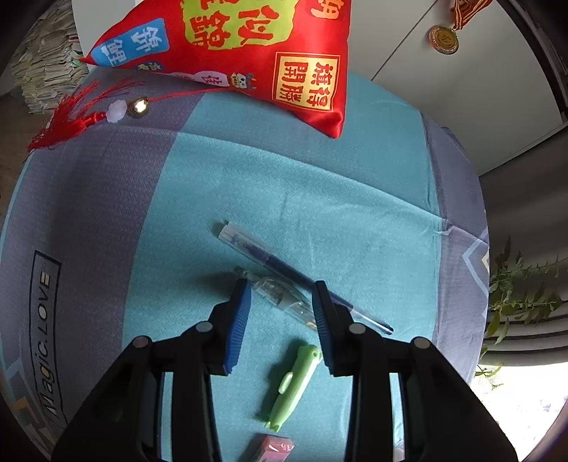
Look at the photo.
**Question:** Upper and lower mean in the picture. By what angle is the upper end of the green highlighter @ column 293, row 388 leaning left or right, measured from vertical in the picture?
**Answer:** right by 27°

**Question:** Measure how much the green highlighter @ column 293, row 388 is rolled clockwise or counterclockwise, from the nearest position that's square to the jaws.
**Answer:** clockwise by 27°

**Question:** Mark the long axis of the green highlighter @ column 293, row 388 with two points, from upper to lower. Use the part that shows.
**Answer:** column 313, row 345 and column 270, row 429

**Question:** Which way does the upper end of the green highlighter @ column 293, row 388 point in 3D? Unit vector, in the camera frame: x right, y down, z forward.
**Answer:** x=0.39, y=-0.87, z=0.31

